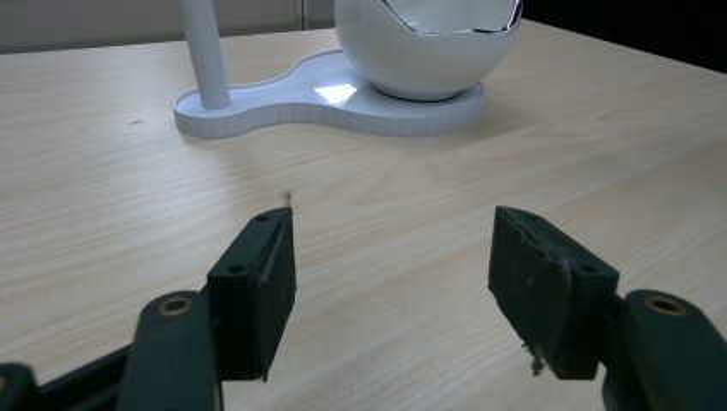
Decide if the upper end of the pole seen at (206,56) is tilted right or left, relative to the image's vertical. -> left
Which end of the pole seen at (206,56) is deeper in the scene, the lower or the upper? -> the lower end
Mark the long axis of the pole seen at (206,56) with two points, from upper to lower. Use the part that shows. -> (194,0) and (217,107)
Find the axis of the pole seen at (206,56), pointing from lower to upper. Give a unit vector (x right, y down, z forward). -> x=0.03, y=-0.80, z=-0.60
